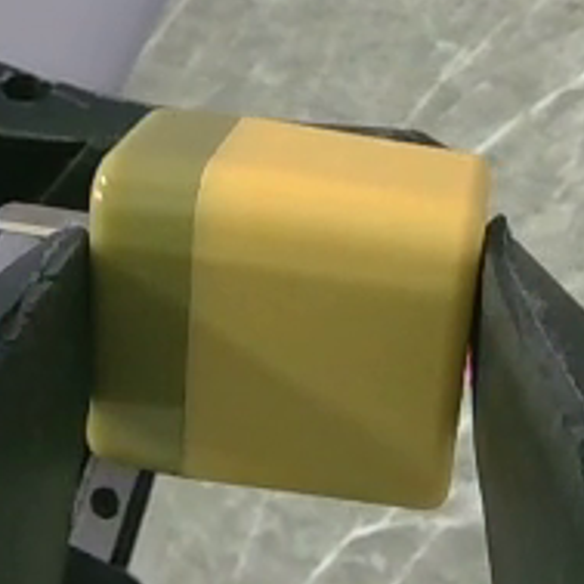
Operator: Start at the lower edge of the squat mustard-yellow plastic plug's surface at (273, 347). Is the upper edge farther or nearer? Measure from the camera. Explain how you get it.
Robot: Normal (right, down, forward): x=-0.12, y=0.43, z=-0.90
Result: Nearer
